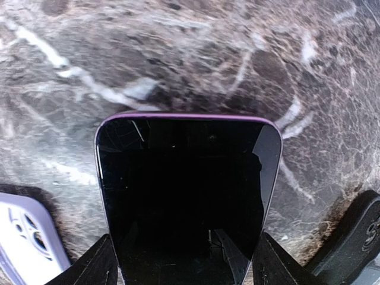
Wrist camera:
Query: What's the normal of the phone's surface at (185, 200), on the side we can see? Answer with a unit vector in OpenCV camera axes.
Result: [0.08, 0.25, -0.97]
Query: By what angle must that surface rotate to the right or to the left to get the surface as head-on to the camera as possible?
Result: Turn it to the left by 4 degrees.
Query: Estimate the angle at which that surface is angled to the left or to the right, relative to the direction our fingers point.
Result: To the right by 3 degrees.
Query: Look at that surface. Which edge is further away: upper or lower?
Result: The lower edge.
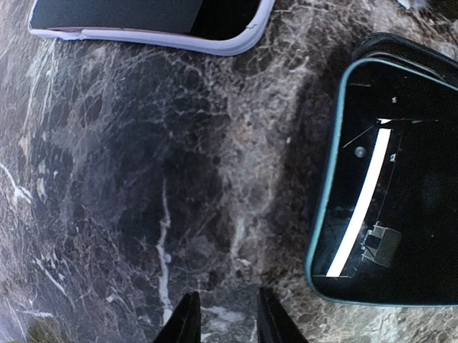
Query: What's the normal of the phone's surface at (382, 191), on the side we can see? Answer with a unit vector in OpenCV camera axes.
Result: [-0.23, 0.15, -0.96]
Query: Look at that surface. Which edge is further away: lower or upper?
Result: The lower edge.
